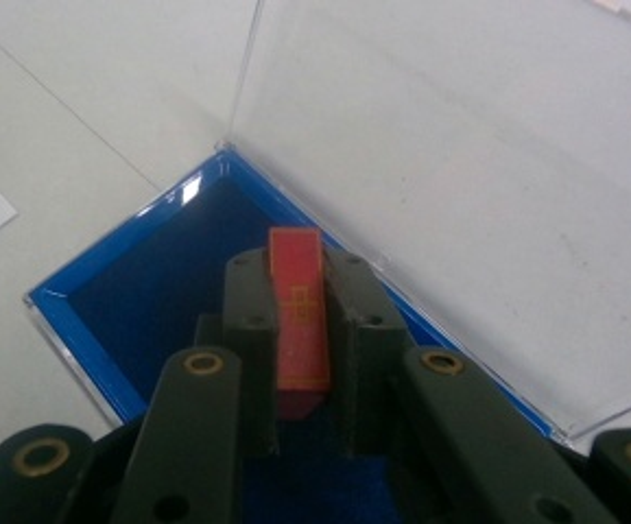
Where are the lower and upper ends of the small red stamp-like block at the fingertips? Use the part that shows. (306, 418) and (294, 227)
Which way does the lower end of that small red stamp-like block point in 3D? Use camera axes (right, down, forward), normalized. (0.08, 0.86, -0.50)
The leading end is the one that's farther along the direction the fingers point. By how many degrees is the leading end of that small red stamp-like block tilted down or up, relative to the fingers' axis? Up by 41 degrees
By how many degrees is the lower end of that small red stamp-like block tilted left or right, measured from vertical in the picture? Right by 4 degrees
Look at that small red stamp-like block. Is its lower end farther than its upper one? No
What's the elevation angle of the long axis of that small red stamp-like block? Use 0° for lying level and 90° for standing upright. 5 degrees
